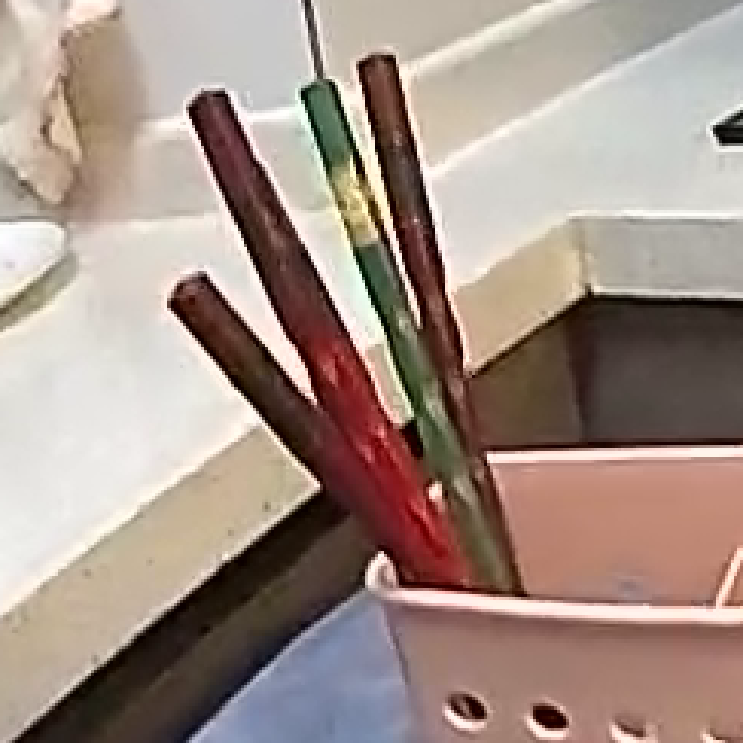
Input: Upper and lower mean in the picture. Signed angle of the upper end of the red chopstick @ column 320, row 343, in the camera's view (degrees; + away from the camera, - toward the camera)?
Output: -5
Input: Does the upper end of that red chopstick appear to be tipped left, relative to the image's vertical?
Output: Yes
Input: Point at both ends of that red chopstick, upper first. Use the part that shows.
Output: column 203, row 92 and column 444, row 593
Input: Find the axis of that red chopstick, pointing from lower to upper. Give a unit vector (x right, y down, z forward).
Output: x=-0.45, y=-0.89, z=-0.11
